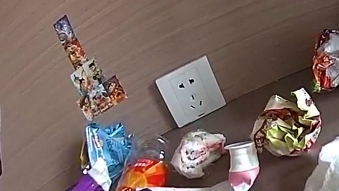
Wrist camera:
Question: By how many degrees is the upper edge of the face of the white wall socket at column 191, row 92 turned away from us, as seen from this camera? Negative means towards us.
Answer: -20

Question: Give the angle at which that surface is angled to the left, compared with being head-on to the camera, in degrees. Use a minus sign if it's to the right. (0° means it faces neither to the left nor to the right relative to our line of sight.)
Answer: 0

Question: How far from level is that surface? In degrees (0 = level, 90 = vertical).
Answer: 89°

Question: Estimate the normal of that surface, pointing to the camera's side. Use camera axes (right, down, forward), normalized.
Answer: [-0.07, 0.35, -0.93]

